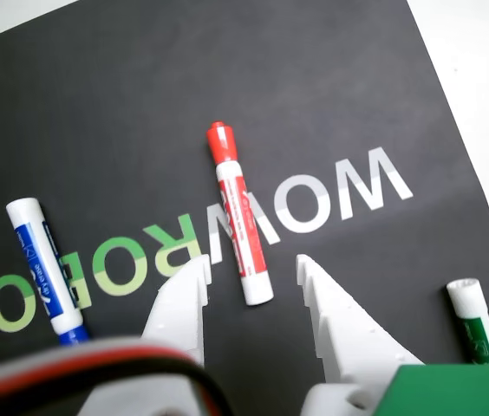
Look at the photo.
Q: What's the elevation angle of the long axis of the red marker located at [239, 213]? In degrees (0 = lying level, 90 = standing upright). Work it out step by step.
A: Ends: upper [217, 121]; lower [261, 303]
Axis, lower to upper (right, down, forward): [-0.24, -0.97, 0.11]
Up: [-0.16, -0.10, -0.98]
Result: 2 degrees
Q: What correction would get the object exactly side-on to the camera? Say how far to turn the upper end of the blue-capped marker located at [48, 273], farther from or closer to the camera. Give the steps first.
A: Ends: upper [22, 198]; lower [76, 345]
Axis, lower to upper (right, down, forward): [-0.40, -0.91, 0.10]
Result: turn it 8 degrees closer to the camera
